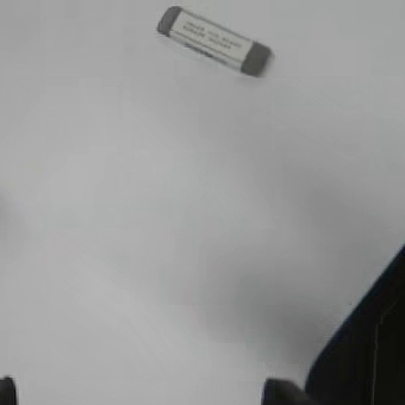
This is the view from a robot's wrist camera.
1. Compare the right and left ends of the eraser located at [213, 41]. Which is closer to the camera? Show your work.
Ends: left [161, 18]; right [266, 64]
Axis, right to left (right, down, forward): (-0.88, -0.45, 0.16)
Result: the right end
